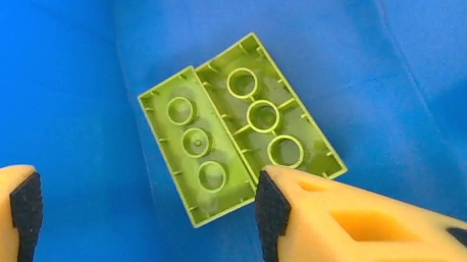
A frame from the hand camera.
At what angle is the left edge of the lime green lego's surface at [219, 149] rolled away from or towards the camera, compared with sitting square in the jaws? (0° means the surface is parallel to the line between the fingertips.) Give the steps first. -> Normal (right, down, forward): (-0.20, -0.10, -0.98)
Line between the fingertips: (0.98, -0.03, 0.21)
Result: 23 degrees away from the camera
